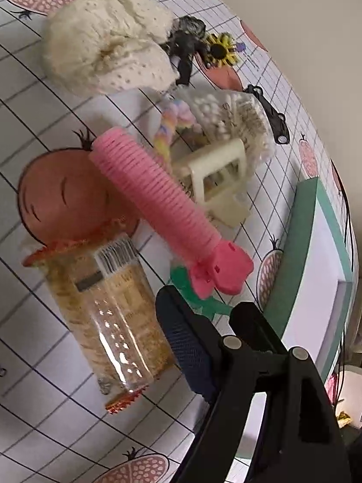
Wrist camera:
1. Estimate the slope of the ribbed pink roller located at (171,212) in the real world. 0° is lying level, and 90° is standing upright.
13°.
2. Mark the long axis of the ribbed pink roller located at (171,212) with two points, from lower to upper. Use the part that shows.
(239,292) and (96,138)
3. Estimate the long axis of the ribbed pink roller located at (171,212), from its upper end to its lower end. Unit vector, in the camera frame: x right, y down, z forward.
x=0.67, y=0.72, z=0.19
